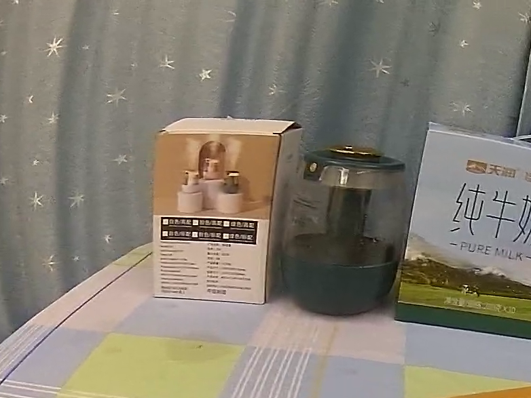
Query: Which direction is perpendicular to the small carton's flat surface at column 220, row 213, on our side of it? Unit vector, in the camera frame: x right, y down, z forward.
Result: [-0.22, 0.18, -0.96]
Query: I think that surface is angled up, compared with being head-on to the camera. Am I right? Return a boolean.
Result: false
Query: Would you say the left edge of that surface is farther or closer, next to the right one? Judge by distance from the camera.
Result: farther
